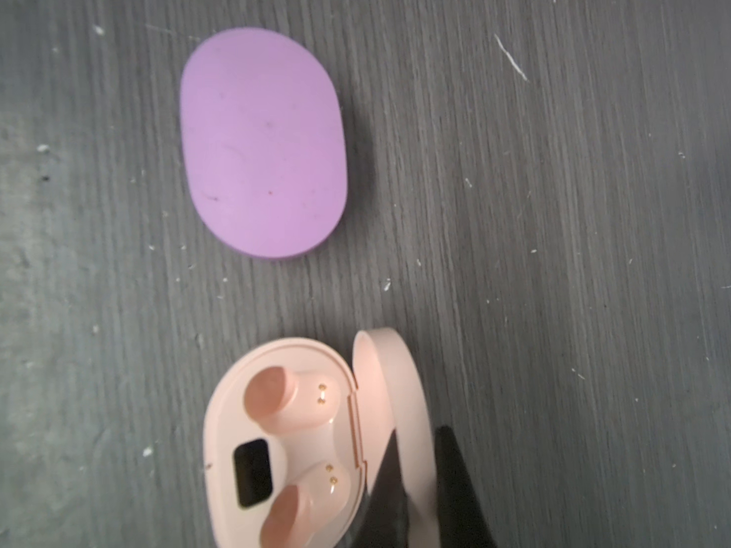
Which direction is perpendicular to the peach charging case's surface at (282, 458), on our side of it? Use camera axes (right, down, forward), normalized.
x=0.23, y=-0.04, z=-0.97
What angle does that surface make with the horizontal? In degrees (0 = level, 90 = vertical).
2°
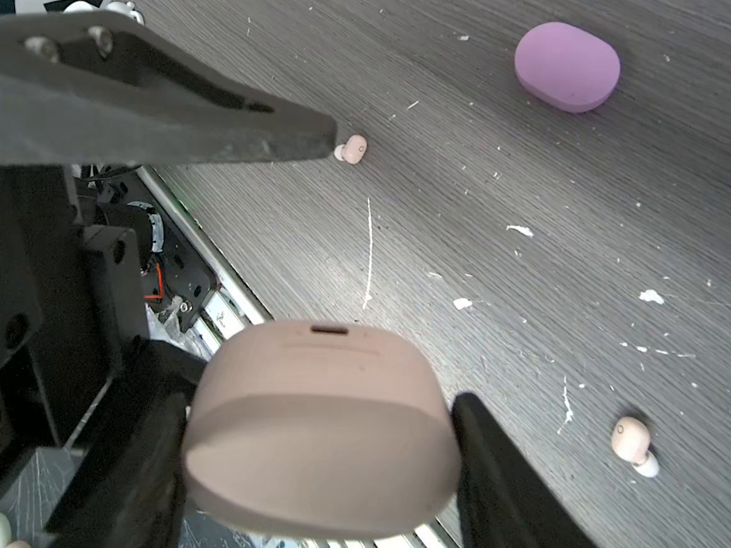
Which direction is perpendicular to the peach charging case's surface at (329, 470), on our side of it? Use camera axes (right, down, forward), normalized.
x=0.10, y=0.46, z=-0.88
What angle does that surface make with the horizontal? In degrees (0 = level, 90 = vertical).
36°
